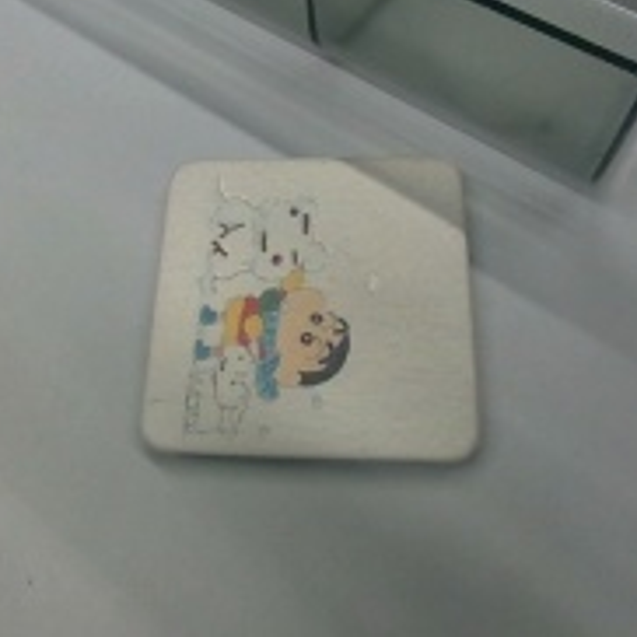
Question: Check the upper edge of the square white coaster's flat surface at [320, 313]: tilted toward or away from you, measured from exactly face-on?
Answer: Away

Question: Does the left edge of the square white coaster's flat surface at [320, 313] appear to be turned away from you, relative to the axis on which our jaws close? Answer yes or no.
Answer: Yes

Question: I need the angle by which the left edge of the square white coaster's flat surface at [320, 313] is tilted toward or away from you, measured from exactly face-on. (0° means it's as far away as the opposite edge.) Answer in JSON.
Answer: {"direction": "away", "degrees": 3}

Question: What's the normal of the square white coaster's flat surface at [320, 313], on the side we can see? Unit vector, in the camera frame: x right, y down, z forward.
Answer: [-0.05, -0.30, -0.95]

